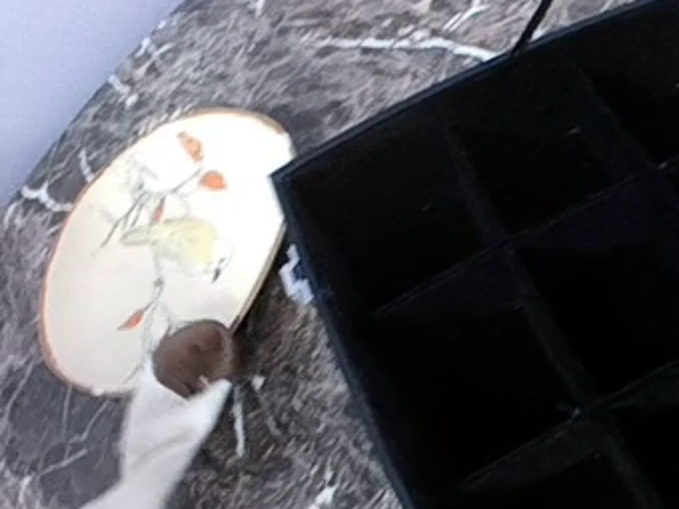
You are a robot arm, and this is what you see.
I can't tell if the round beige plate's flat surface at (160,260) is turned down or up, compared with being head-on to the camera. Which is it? up
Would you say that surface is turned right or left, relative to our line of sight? left
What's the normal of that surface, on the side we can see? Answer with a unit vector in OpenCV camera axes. x=-0.38, y=-0.50, z=-0.77
